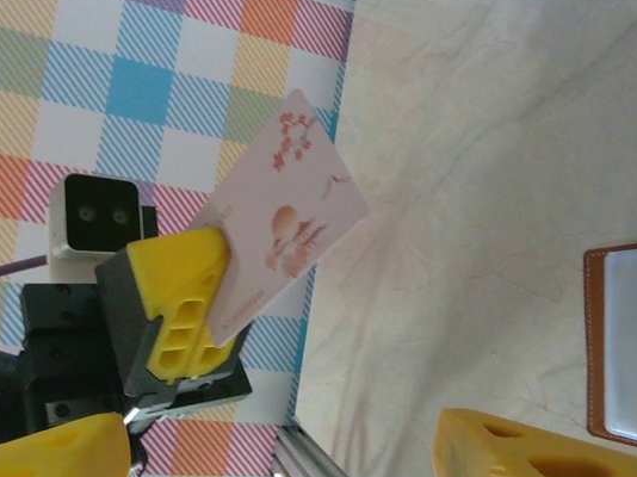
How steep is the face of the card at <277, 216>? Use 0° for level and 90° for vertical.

28°

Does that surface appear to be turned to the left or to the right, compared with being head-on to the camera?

left

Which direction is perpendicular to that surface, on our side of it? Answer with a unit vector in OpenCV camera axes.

[-0.66, -0.06, -0.75]

